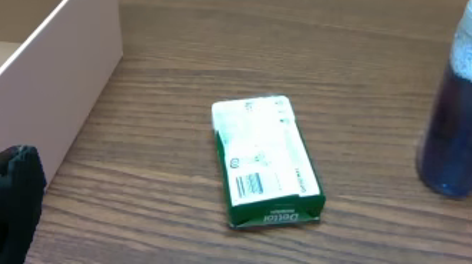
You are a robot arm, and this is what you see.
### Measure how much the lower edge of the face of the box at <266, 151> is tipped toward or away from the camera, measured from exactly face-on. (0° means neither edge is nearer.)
toward by 42°

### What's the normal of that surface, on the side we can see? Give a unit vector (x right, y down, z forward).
[0.01, -0.69, -0.72]

